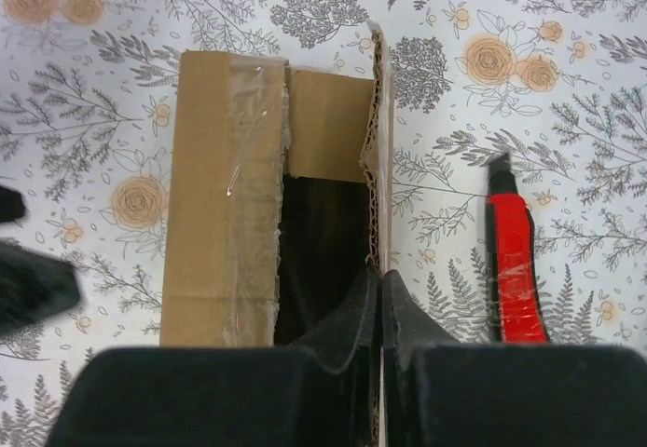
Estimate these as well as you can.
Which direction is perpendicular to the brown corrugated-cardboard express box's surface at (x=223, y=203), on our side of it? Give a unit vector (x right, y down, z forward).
[-0.18, -0.09, -0.98]
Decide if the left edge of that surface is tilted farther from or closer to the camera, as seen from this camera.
Farther from the camera.
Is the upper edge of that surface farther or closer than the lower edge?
Farther.
